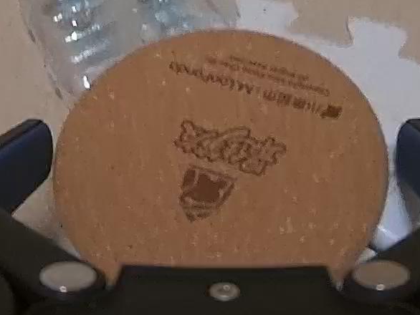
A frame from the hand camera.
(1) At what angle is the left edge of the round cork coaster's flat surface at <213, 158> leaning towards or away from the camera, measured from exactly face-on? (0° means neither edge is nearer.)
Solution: 2° towards
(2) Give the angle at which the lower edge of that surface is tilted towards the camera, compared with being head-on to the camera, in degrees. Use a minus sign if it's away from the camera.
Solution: 26
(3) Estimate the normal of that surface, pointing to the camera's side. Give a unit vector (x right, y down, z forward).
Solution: [0.02, -0.44, -0.90]
